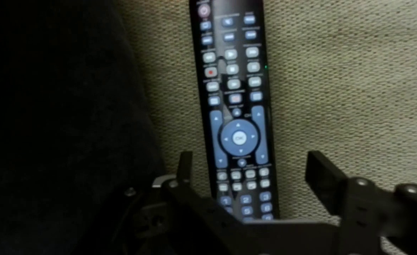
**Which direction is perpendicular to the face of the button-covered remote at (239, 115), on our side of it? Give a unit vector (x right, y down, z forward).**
[0.01, 0.10, -0.99]

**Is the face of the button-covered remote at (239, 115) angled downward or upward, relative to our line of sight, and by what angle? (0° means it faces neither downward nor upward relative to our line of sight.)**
Down by 3°

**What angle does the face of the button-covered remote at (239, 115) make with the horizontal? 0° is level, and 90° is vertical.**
2°

